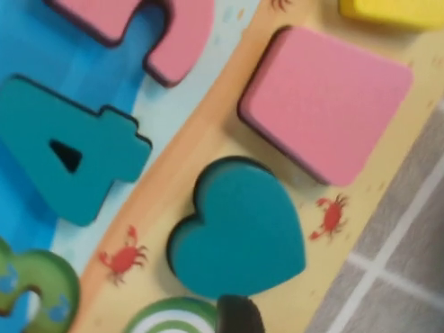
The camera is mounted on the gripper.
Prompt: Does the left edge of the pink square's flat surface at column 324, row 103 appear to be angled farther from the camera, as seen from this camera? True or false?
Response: False.

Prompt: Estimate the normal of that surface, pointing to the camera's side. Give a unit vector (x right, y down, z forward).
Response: [0.18, 0.13, -0.97]

